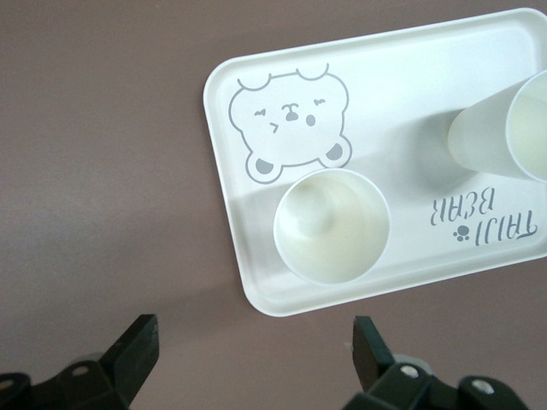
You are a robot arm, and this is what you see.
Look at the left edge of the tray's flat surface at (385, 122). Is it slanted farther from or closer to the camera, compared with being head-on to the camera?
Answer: closer
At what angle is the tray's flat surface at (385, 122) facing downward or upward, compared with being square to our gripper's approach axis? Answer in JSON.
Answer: {"direction": "down", "degrees": 2}
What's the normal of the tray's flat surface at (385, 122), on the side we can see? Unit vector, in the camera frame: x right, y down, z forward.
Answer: (0.08, 0.10, -0.99)
